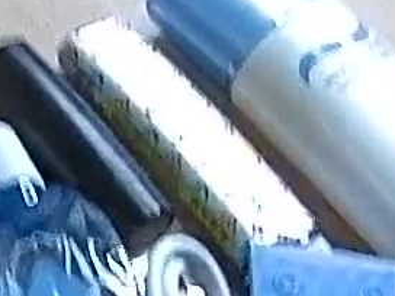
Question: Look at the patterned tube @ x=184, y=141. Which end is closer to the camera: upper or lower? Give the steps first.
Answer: Ends: upper x=73, y=28; lower x=285, y=262
Axis, lower to upper (right, down, forward): x=-0.64, y=-0.69, z=0.33
Result: the lower end

